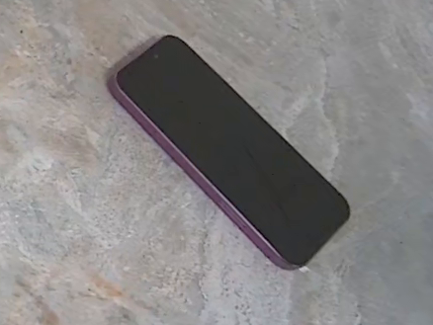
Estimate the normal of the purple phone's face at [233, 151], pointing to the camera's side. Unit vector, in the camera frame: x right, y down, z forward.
[0.58, -0.42, -0.70]
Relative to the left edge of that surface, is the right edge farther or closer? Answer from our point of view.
Farther.
